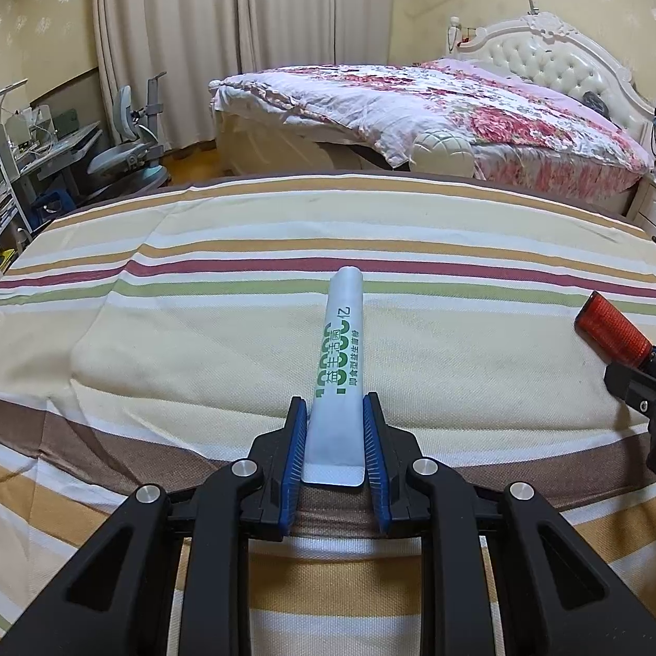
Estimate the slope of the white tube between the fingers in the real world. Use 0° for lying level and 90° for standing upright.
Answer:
5 degrees.
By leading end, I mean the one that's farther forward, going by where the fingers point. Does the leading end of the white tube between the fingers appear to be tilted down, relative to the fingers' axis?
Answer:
No.
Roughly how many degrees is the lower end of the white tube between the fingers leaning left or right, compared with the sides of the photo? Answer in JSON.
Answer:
{"direction": "left", "degrees": 4}
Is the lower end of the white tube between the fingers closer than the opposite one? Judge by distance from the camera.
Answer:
Yes.
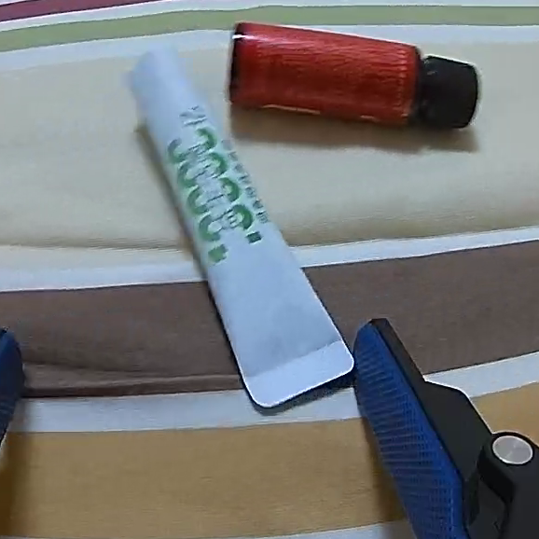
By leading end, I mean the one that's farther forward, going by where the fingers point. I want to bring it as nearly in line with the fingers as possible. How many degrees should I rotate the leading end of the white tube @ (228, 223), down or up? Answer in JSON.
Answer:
{"turn": "down", "degrees": 44}
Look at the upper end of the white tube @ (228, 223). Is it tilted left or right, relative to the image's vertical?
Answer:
Left.
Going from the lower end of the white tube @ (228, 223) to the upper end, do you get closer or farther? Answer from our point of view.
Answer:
Farther.
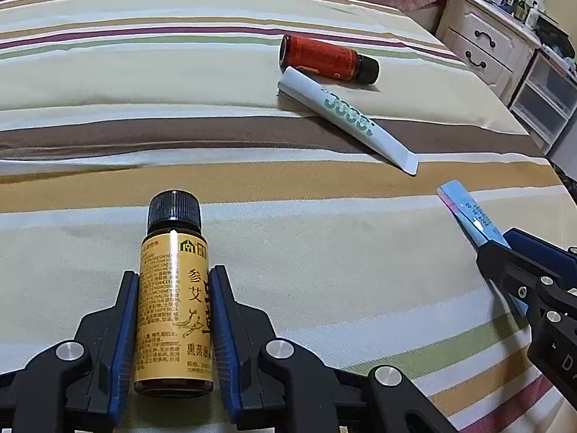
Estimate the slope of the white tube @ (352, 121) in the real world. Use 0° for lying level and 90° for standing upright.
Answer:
8 degrees.
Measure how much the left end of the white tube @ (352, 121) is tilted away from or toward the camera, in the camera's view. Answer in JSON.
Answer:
{"direction": "toward", "degrees": 2}
